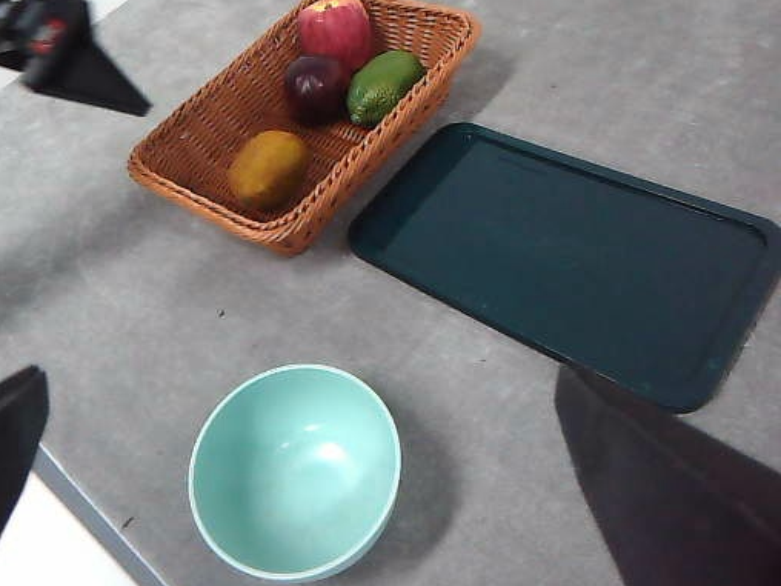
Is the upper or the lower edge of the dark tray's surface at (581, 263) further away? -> The upper edge.
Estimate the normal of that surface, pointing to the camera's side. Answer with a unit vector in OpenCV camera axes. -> x=-0.14, y=-0.58, z=-0.80
